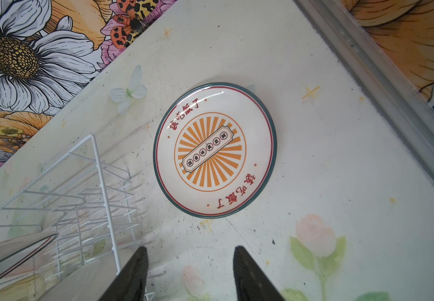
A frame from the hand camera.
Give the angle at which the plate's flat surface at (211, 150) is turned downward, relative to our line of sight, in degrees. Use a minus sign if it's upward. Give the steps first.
Normal (right, down, forward): x=-0.29, y=-0.20, z=-0.94
Result: -12
